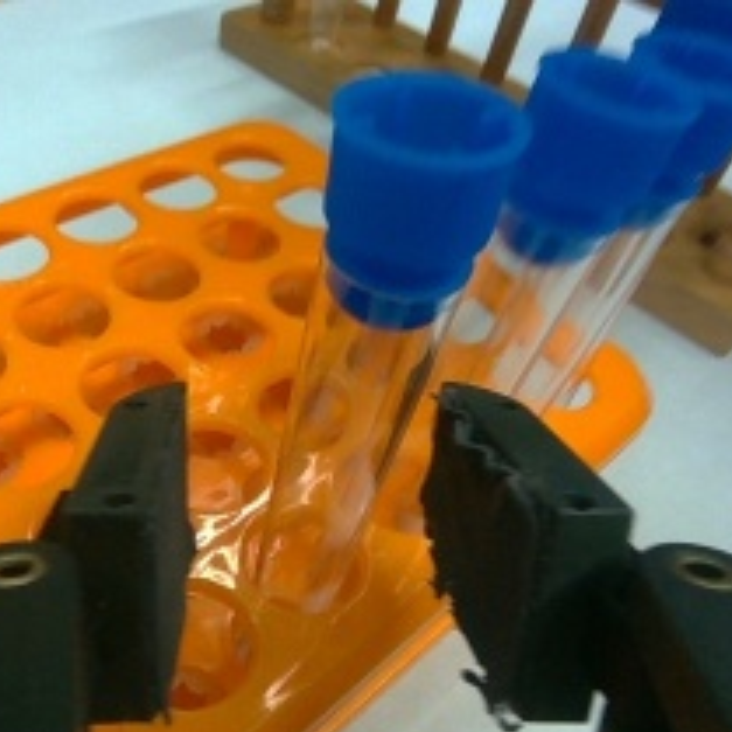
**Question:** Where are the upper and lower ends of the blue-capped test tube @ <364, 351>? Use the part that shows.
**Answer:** <445, 75> and <288, 605>

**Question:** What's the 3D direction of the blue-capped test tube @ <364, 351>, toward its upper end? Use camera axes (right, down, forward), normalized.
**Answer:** (0.20, -0.66, -0.73)

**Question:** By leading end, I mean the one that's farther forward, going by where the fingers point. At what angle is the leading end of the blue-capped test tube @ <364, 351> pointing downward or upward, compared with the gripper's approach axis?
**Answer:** 55° downward

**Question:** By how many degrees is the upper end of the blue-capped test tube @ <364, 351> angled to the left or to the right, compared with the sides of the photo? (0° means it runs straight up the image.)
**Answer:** 17° to the right

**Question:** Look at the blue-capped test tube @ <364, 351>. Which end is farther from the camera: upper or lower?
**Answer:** The lower end

